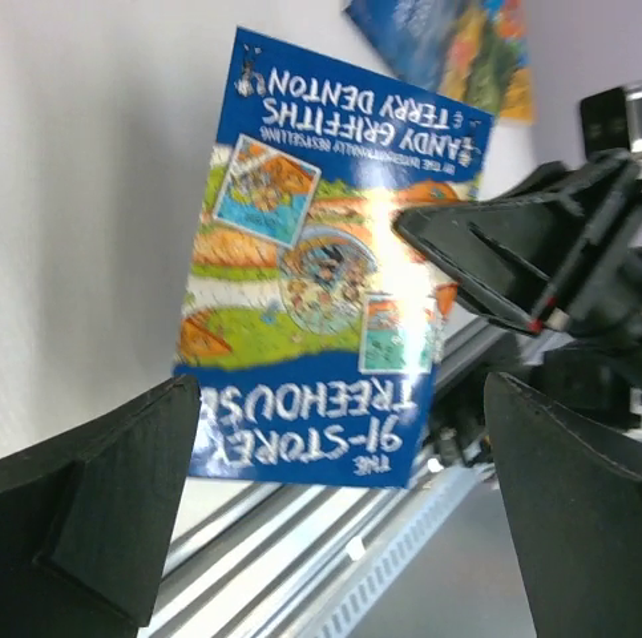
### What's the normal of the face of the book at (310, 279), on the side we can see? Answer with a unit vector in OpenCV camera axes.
(0.30, 0.12, -0.95)

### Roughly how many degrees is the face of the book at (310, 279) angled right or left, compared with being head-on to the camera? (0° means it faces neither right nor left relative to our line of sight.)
16 degrees right

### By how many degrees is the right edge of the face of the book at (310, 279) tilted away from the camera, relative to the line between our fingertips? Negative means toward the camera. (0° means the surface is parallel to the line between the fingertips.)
20

